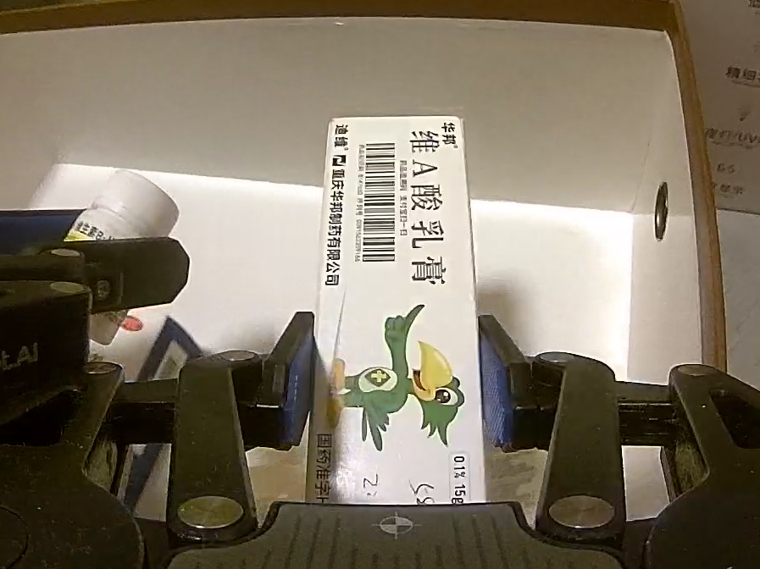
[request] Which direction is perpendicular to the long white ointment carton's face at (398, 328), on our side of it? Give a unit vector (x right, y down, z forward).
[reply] x=-0.07, y=-0.47, z=-0.88
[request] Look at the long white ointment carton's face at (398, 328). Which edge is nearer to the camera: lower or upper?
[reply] lower
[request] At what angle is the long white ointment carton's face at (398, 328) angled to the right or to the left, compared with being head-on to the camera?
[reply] 3 degrees left
